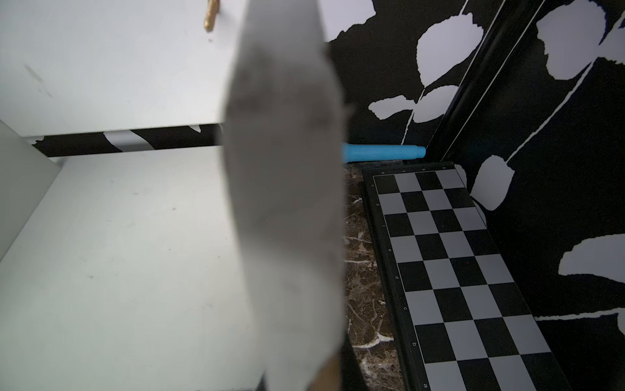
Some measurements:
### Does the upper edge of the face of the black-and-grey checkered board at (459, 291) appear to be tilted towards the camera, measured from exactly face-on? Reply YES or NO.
NO

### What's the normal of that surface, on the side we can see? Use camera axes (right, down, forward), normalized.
x=-0.03, y=-0.55, z=-0.83

